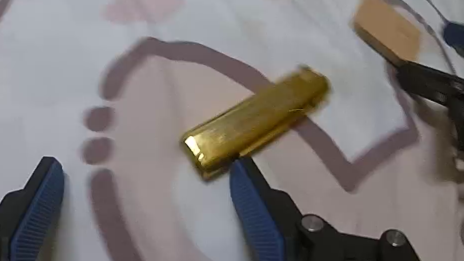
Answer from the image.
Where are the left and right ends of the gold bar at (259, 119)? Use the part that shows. (190, 160) and (325, 75)
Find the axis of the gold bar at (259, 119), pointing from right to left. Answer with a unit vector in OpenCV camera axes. (-0.79, 0.46, -0.42)
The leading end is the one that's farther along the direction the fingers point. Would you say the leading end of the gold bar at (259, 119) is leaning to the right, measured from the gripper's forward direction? Yes
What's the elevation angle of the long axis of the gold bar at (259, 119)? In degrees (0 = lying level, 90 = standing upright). 1°
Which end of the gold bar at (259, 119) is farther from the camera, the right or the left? Right
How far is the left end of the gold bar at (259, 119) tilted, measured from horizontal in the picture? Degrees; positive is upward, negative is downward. -32
